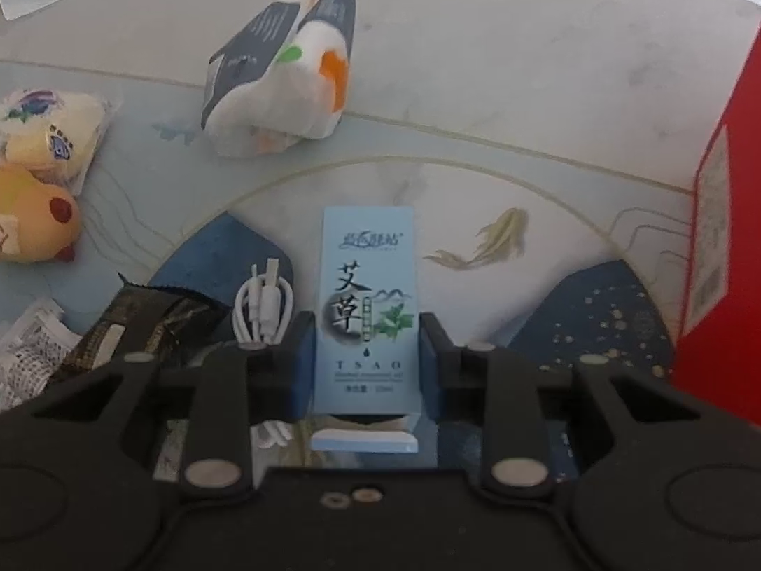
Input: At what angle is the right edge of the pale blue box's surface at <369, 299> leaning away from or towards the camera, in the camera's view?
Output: Towards by 1 degree.
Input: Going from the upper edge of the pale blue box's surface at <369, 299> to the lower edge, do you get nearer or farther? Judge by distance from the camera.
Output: Nearer.
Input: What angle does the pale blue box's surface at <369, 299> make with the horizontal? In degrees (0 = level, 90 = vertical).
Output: 4 degrees.
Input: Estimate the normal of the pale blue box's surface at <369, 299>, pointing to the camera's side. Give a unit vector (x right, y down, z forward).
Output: (0.00, -0.44, -0.90)
